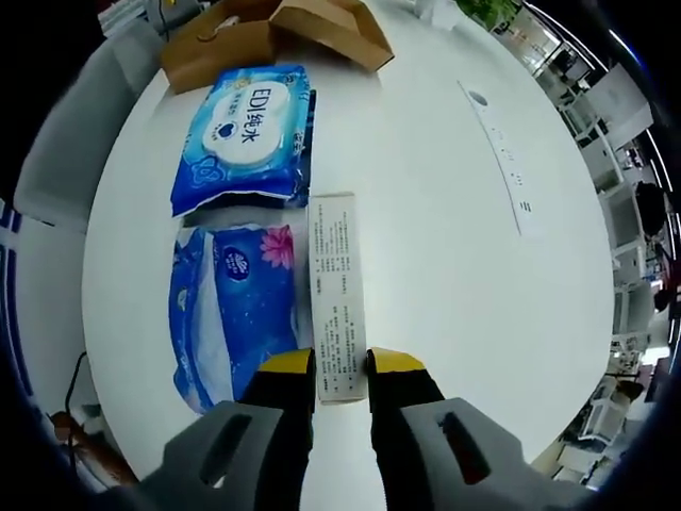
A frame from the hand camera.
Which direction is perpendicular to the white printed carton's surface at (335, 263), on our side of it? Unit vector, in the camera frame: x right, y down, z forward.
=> (0.01, -0.14, -0.99)
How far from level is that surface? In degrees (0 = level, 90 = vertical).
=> 7 degrees
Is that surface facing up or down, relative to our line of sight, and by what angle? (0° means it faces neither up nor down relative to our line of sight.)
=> 6 degrees up
